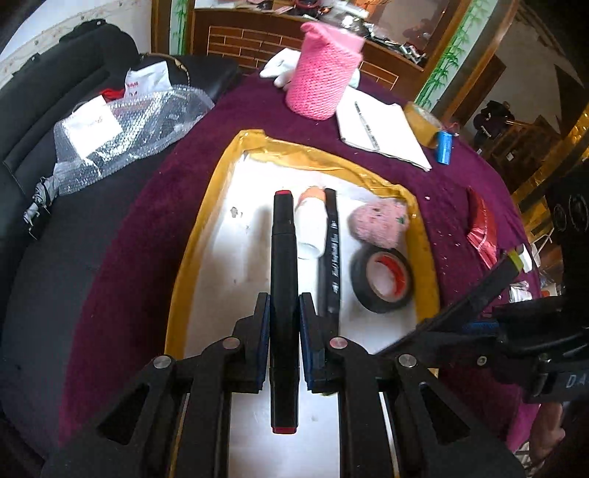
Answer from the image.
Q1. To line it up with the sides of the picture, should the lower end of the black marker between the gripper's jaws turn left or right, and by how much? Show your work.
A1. Ends: lower <286, 433>; upper <282, 190>
Result: Turn it left by 1 degree.

